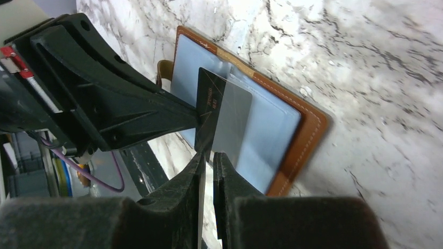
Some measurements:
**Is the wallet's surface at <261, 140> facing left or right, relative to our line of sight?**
Left.

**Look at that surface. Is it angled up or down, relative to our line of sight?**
Down.

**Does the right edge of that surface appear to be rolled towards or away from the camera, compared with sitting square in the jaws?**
Towards the camera.

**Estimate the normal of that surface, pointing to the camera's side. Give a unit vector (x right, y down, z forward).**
(-0.70, 0.21, -0.68)

